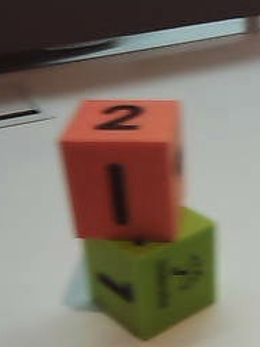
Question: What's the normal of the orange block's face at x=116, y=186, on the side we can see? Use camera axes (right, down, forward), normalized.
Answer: (-0.17, 0.44, -0.88)

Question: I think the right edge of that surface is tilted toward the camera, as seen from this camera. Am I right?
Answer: yes

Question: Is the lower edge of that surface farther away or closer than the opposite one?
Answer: farther away

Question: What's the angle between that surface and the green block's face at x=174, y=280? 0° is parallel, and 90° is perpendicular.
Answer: 45 degrees

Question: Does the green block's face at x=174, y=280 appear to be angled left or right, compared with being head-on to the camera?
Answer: right

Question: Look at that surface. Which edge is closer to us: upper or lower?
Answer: upper

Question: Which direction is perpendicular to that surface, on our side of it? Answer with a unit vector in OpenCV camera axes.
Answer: (0.57, 0.29, -0.77)

